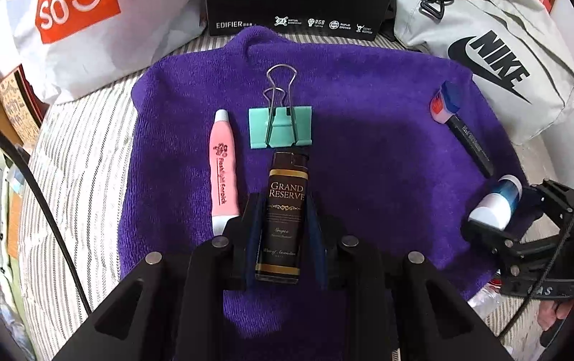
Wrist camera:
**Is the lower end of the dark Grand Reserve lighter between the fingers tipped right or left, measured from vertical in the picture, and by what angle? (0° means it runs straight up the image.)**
7° left

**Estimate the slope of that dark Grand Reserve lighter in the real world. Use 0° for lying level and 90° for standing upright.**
1°

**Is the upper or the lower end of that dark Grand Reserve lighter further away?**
Upper

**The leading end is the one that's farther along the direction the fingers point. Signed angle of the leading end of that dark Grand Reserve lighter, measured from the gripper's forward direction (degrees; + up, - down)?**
43

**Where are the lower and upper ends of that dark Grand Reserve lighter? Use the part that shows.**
(275,283) and (291,149)

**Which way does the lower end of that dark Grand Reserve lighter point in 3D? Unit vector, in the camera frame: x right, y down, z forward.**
(-0.11, 0.92, -0.37)

